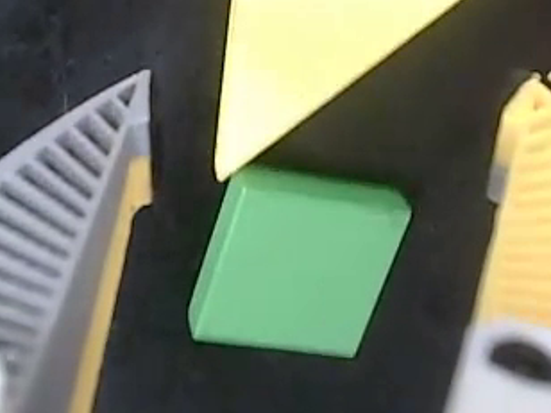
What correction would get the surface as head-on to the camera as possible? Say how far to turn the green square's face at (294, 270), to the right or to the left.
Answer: turn it 11° left
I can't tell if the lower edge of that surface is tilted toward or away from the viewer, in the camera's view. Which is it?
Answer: away
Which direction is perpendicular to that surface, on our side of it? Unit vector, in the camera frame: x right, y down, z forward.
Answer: (0.14, 0.55, -0.83)
